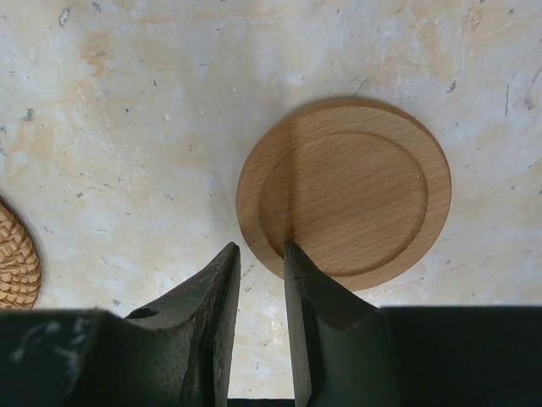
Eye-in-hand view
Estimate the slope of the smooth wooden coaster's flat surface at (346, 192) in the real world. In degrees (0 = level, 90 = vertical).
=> 2 degrees
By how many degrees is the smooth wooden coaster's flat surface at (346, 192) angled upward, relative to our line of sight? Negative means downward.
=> -25
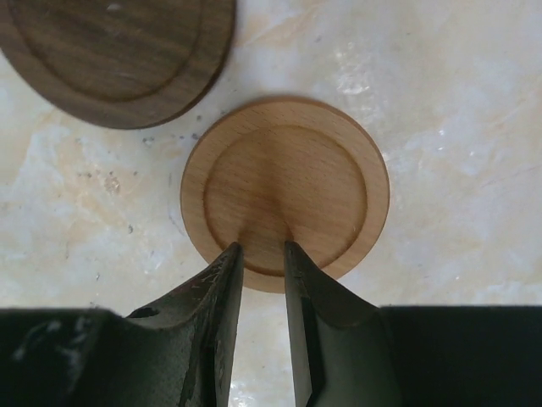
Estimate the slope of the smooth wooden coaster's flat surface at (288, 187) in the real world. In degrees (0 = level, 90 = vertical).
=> 2 degrees
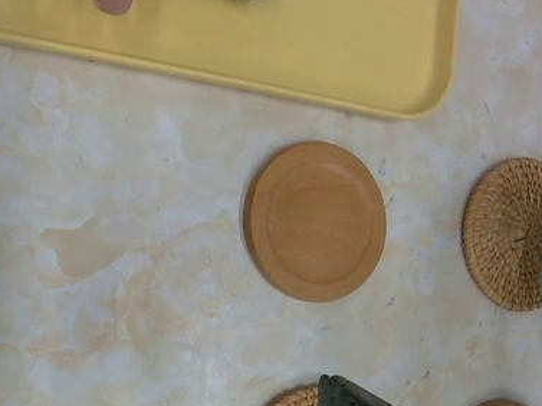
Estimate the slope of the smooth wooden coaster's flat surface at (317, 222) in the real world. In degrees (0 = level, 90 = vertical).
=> 0 degrees
